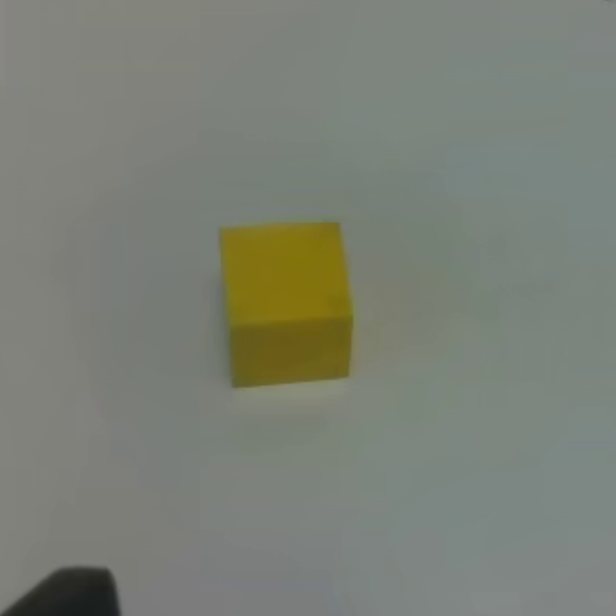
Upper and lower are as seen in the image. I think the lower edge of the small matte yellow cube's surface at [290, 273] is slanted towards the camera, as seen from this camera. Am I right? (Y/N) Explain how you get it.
Normal (right, down, forward): [0.01, -0.59, -0.81]
Result: Y
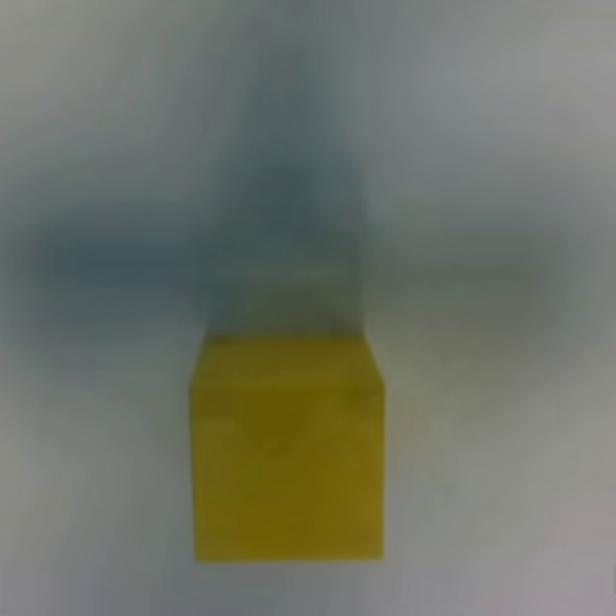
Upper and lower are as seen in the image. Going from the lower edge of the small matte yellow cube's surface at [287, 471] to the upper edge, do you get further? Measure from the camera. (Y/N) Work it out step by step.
Normal (right, down, forward): [0.00, 0.19, -0.98]
Result: N
